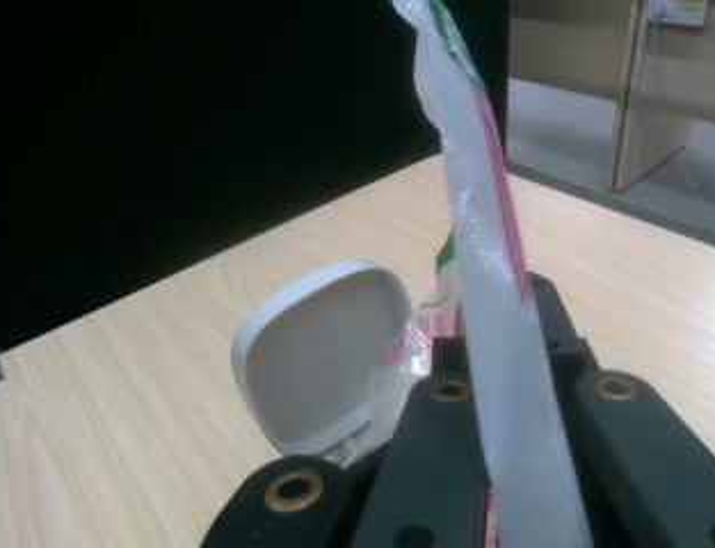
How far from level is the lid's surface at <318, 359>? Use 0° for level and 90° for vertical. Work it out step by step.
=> Normal (right, down, forward): [0.58, 0.37, -0.73]
Up: [-0.16, -0.79, -0.59]
Result: 87 degrees
